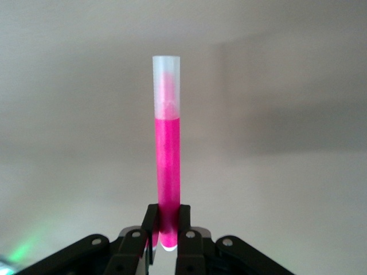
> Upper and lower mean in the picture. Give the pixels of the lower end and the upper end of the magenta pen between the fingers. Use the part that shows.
(170, 250) and (165, 56)
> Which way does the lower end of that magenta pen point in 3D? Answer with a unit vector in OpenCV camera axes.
[0.01, 0.98, 0.22]
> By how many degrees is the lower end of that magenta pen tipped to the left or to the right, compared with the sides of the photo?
1 deg right
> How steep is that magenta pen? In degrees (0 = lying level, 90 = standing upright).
22 deg
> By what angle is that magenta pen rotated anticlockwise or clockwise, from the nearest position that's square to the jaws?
0 deg
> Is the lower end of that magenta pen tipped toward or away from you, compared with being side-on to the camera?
away
